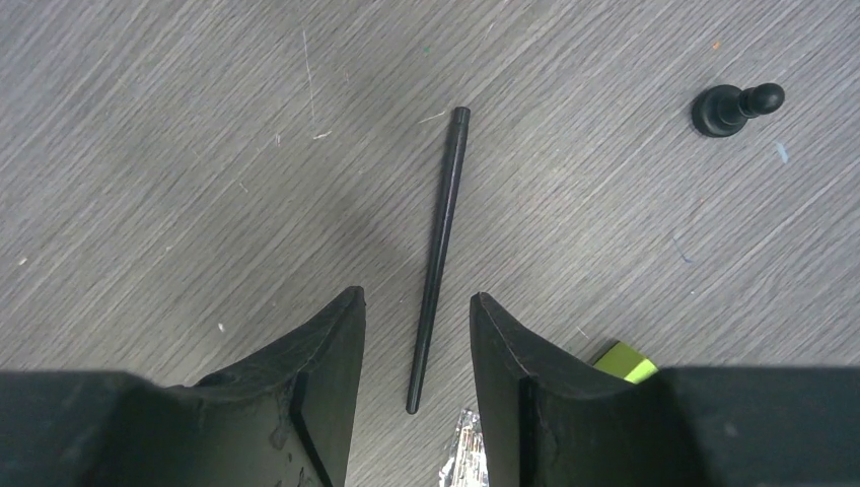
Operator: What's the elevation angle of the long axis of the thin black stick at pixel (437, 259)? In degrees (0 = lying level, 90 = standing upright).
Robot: 0 deg
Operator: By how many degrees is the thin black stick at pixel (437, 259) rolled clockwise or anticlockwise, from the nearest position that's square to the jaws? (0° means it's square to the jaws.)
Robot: clockwise by 13 deg
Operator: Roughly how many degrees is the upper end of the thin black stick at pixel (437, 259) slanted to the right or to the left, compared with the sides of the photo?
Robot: right by 10 deg
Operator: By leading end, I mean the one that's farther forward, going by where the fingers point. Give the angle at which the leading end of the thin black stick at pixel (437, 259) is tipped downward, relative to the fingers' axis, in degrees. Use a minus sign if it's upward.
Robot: -46
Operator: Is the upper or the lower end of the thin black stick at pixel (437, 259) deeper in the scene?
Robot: lower
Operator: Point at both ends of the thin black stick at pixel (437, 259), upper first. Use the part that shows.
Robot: (462, 107) and (411, 413)
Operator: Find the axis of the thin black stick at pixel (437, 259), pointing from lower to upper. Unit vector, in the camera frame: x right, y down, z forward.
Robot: [0.16, -0.98, -0.10]
